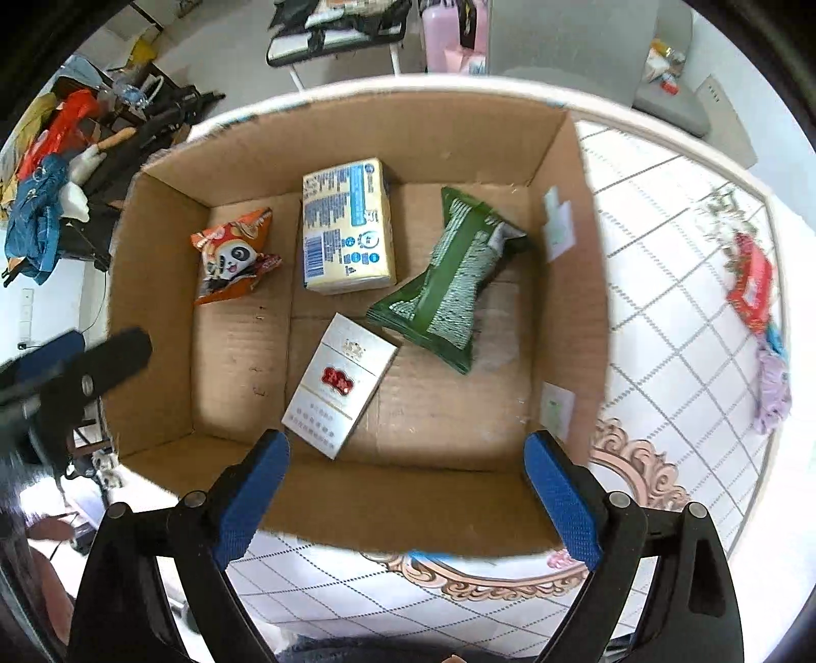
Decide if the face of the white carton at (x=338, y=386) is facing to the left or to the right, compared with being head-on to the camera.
left
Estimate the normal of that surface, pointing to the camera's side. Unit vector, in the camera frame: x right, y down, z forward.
x=-0.18, y=-0.08, z=-0.98
